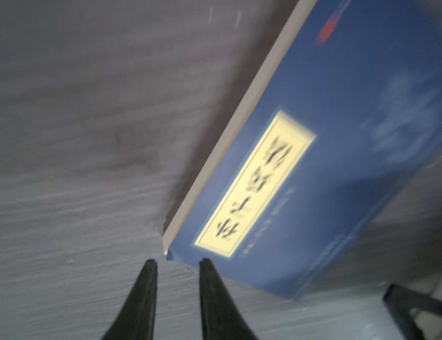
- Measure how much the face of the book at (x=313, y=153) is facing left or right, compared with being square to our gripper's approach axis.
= 2° right.
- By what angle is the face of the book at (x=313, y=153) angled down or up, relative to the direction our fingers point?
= 8° up.
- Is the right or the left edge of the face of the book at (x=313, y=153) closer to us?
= The left edge.
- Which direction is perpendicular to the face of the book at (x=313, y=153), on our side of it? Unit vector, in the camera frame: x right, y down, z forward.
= x=0.26, y=0.36, z=-0.90
